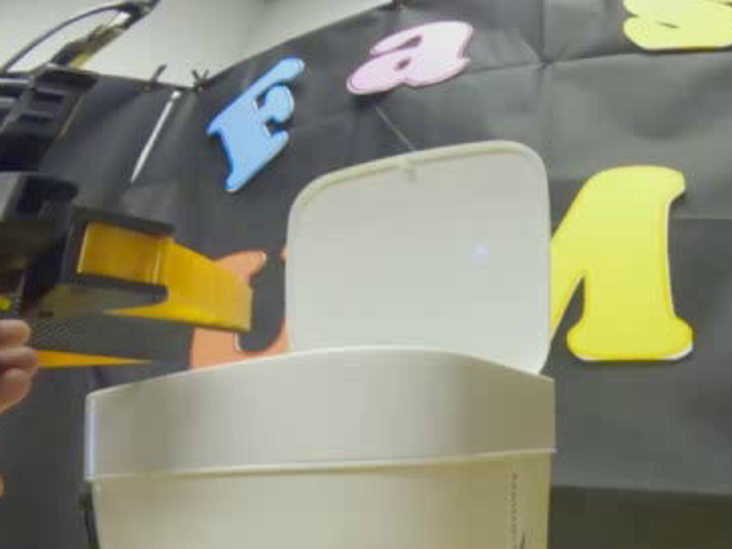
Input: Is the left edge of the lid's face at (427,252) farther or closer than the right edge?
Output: Farther.
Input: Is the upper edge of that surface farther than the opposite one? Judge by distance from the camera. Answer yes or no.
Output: Yes.
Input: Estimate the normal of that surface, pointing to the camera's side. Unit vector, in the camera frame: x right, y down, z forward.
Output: (-0.53, -0.17, -0.83)
